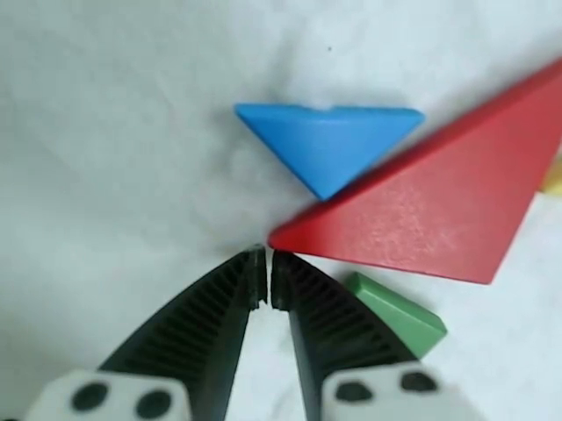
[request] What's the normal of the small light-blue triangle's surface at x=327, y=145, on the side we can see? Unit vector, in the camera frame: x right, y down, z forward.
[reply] [0.13, 0.45, -0.88]
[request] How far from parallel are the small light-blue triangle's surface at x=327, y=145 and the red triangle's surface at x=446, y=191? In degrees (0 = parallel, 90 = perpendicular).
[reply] 9°
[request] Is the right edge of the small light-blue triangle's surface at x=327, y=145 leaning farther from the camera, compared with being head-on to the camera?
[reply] Yes
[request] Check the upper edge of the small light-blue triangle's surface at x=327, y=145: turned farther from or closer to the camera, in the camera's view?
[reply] Closer to the camera
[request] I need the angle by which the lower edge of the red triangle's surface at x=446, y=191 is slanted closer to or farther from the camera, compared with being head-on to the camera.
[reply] 22° farther from the camera
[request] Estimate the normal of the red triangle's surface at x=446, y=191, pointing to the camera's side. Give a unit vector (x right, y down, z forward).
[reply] [0.00, 0.38, -0.92]
